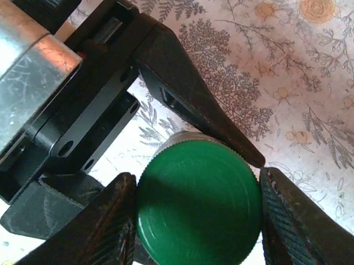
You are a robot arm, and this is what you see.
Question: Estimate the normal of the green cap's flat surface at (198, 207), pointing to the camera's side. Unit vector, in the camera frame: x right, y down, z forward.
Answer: [-0.05, -0.02, -1.00]

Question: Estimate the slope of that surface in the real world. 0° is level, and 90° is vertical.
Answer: 4 degrees

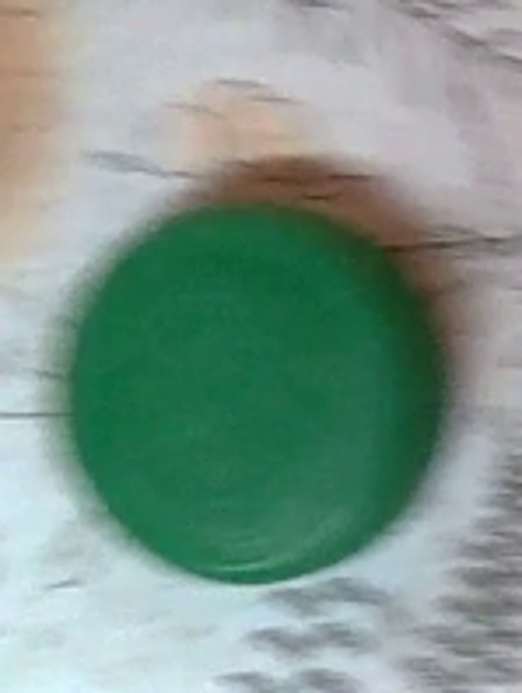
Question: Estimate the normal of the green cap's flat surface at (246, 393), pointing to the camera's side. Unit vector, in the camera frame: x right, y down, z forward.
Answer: [-0.47, 0.04, -0.88]

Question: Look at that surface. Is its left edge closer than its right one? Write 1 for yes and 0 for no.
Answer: 0

